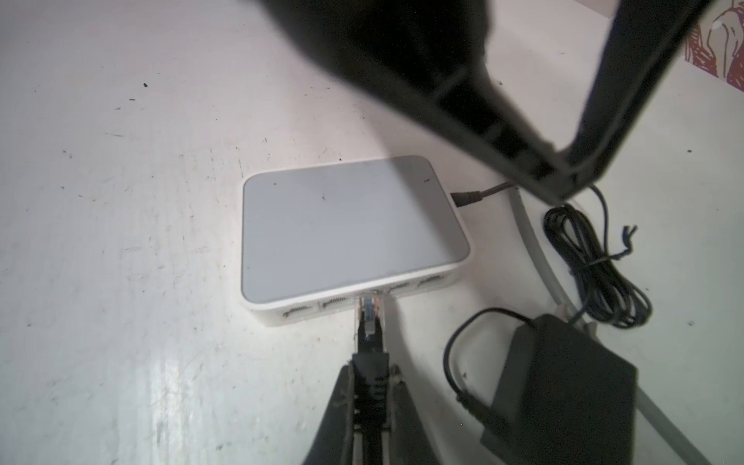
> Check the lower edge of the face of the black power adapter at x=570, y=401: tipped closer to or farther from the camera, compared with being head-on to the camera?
Closer
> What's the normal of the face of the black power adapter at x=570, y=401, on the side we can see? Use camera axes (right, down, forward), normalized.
[0.05, -0.53, -0.85]
